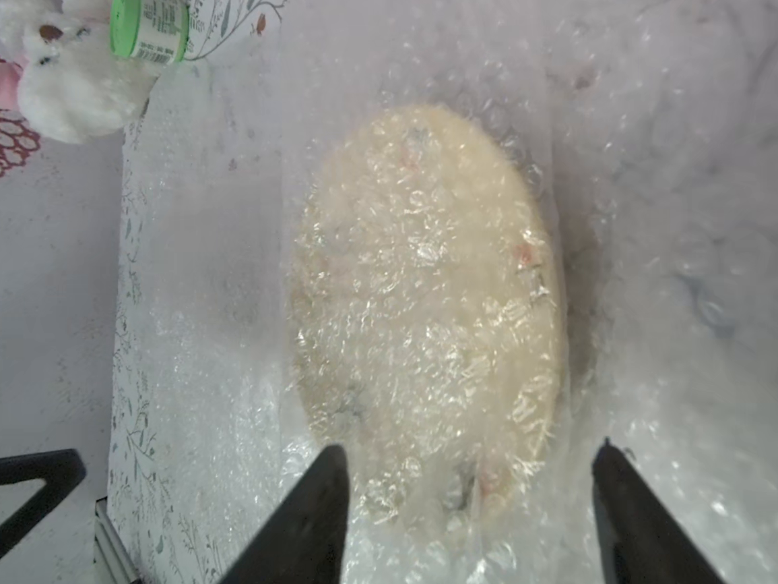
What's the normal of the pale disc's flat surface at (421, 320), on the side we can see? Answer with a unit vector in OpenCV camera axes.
x=-0.74, y=0.06, z=-0.66

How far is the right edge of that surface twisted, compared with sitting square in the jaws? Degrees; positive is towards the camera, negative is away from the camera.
38

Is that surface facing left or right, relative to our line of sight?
Left.

